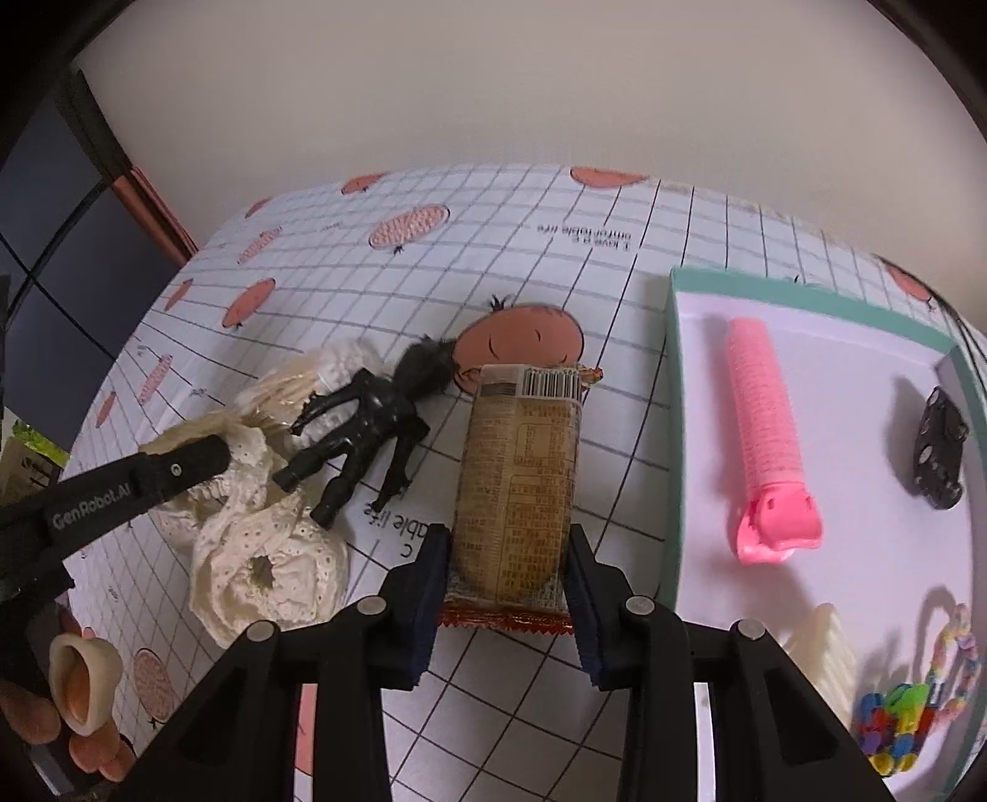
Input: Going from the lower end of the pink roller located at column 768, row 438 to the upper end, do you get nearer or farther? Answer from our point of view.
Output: Farther.
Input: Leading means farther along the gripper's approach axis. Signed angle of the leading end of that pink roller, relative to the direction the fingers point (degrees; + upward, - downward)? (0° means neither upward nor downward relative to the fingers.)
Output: 48
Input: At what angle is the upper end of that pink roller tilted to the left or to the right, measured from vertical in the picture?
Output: 10 degrees left.
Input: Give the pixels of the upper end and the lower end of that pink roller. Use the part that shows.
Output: column 737, row 317 and column 780, row 562
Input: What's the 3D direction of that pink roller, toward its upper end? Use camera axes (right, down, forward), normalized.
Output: x=0.17, y=-0.83, z=0.53
